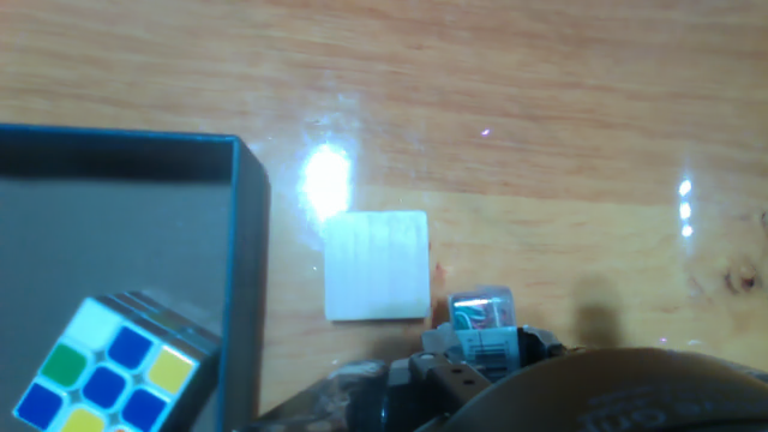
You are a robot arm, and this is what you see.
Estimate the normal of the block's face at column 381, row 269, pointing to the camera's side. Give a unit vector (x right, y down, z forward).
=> (0.07, -0.10, -0.99)
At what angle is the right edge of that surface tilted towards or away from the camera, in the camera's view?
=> away by 3°
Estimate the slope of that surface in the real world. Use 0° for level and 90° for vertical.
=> 0°
